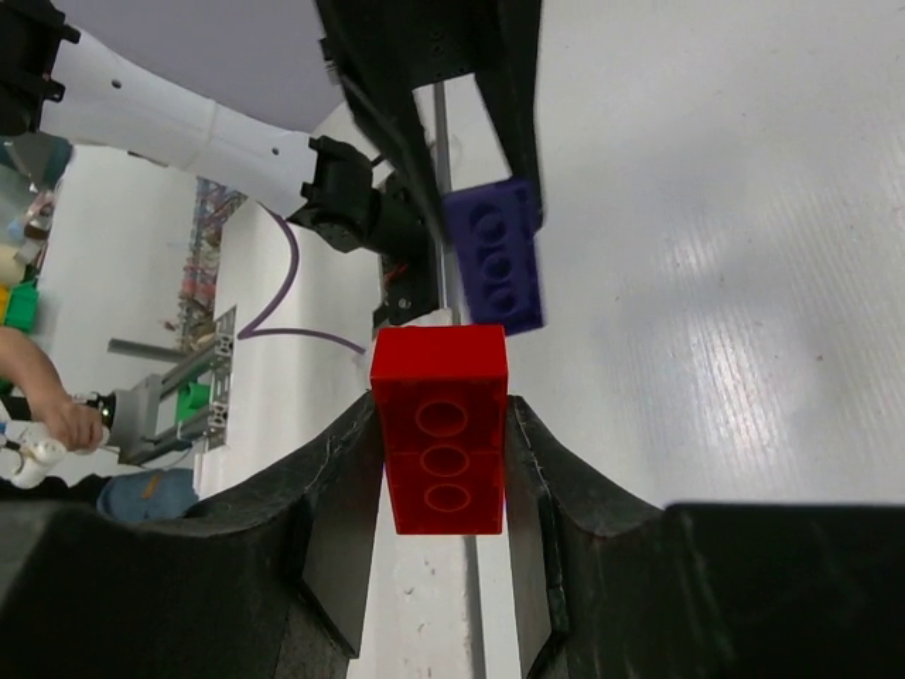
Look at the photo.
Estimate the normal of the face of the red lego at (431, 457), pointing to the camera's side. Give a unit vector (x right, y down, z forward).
(-0.01, 0.61, -0.79)

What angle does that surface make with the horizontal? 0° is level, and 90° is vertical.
67 degrees

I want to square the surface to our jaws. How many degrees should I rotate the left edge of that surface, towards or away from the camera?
turn it 1 degree away from the camera

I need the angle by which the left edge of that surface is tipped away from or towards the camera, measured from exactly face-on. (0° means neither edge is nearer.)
3 degrees away

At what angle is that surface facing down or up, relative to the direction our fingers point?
13 degrees up

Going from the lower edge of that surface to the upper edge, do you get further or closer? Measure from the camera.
closer

